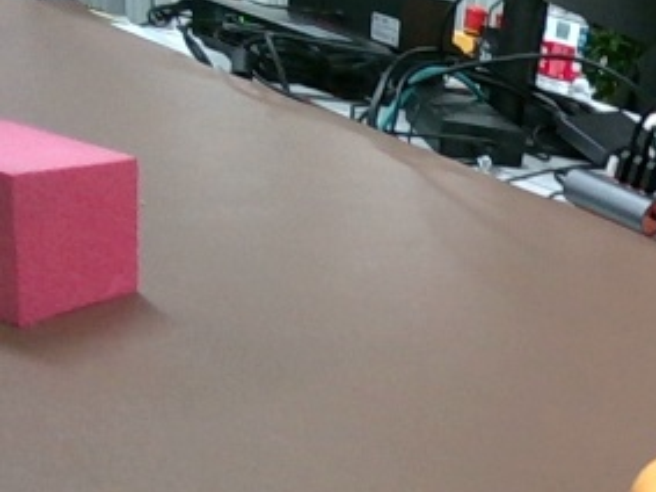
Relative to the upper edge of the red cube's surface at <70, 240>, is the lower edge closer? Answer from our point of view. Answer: no
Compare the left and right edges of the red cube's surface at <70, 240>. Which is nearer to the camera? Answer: the left edge
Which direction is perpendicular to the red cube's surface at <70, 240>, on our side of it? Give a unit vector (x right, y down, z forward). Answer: x=0.85, y=0.23, z=-0.47
